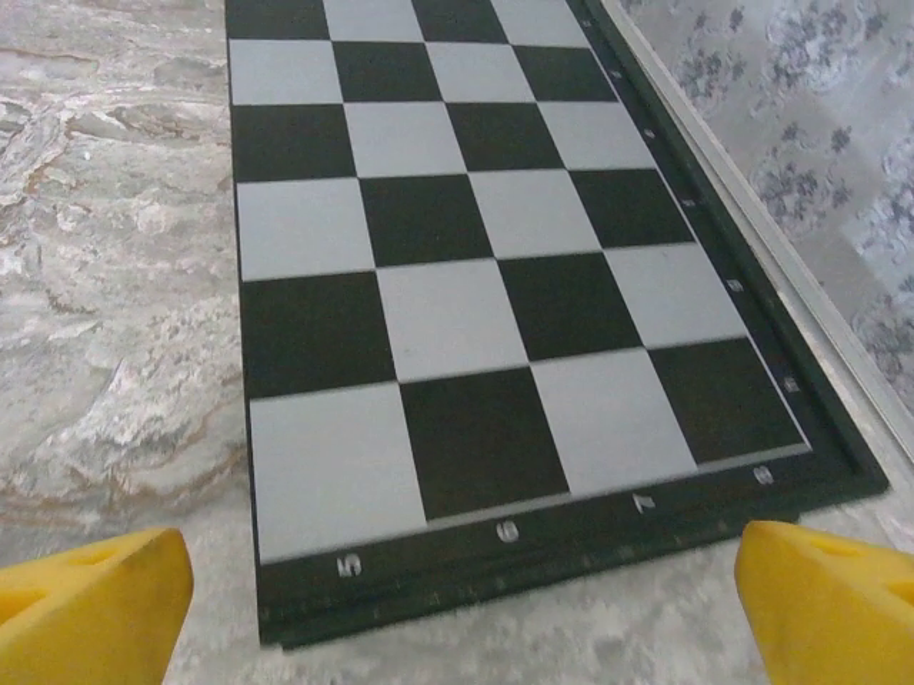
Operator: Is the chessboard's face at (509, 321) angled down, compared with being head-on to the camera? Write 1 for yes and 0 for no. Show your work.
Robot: Normal (right, down, forward): (0.16, -0.50, -0.85)
Result: 0
